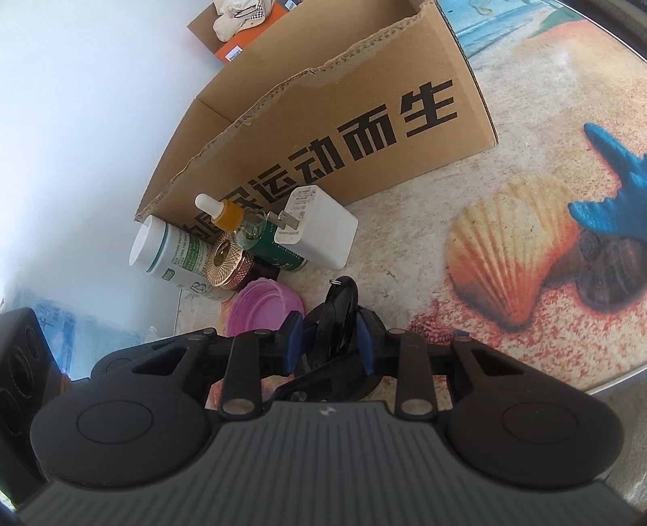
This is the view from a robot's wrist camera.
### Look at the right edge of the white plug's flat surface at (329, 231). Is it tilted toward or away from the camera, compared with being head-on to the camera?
Away

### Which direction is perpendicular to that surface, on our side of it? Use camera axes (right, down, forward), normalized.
[0.71, 0.08, -0.70]

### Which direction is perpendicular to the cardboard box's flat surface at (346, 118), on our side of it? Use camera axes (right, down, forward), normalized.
[-0.02, 0.92, -0.40]

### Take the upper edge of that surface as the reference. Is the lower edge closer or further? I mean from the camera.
Further

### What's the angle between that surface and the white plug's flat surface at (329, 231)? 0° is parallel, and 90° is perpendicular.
70°

